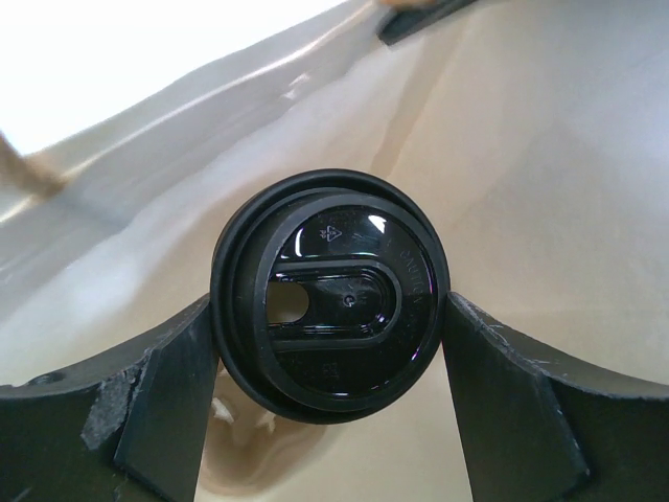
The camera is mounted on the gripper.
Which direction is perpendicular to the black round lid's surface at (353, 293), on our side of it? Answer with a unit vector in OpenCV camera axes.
(0.22, 0.05, -0.97)
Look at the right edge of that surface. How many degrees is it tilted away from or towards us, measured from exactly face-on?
Away by 16°.
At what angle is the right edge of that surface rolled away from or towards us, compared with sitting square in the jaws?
Away by 13°.
